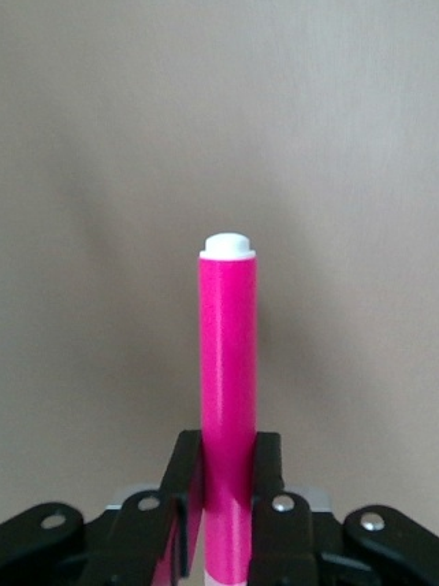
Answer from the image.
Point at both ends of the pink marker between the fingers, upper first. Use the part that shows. column 226, row 233 and column 229, row 585
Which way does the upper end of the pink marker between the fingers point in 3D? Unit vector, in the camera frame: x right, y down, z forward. [-0.01, -0.98, -0.19]
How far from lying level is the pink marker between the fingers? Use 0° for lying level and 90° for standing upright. 3 degrees
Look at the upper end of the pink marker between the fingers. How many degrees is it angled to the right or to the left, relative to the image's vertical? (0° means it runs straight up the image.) 0 degrees
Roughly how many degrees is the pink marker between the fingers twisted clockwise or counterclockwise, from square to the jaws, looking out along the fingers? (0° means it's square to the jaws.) Clockwise by 1 degree
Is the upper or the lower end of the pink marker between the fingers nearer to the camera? The upper end
